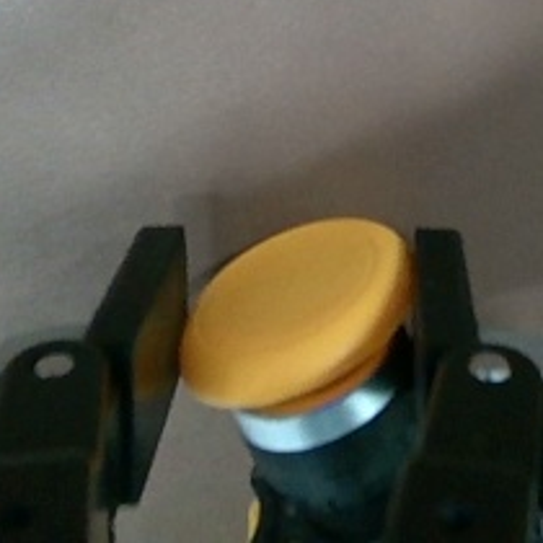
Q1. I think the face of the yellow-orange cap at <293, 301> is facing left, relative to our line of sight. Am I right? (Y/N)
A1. Y

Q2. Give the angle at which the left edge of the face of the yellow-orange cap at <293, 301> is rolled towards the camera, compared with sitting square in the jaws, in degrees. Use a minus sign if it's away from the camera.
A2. -22

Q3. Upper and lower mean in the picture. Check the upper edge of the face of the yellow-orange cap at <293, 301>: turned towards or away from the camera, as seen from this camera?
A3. Away

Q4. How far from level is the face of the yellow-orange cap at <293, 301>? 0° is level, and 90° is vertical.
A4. 82°

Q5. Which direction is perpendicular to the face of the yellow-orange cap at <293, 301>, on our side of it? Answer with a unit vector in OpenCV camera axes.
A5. (-0.43, -0.75, -0.50)

